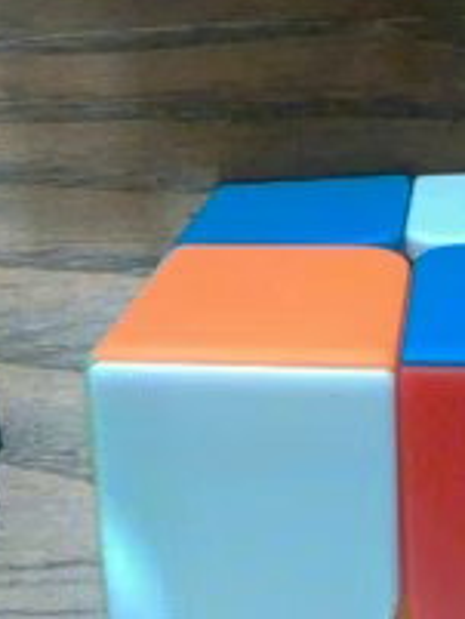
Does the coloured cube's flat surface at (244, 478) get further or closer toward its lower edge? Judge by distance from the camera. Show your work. Normal (right, down, forward): x=-0.21, y=0.38, z=-0.90
Result: Further.
